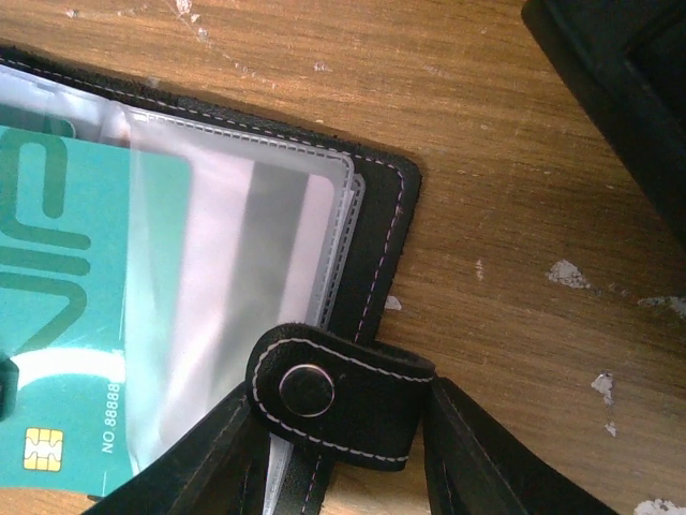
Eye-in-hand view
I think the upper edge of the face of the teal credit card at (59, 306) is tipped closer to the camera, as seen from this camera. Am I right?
yes

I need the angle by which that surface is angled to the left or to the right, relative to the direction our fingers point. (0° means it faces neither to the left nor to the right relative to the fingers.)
right by 3 degrees

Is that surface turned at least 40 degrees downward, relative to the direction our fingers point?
no

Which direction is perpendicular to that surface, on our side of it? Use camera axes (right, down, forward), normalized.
(0.04, 0.16, -0.99)

